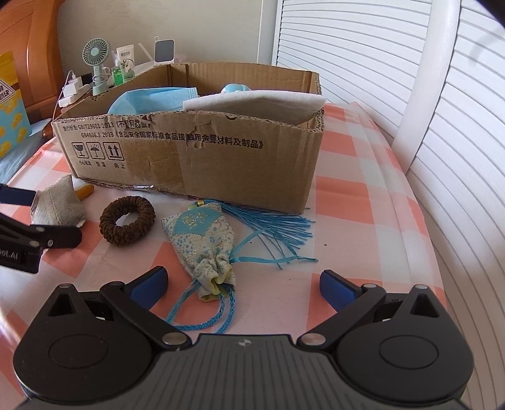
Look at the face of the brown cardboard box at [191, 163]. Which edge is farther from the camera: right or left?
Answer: The left edge
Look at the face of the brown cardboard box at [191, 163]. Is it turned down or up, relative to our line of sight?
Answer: Down
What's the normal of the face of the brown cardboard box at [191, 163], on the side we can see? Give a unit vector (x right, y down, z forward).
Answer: [-0.21, 0.68, -0.70]
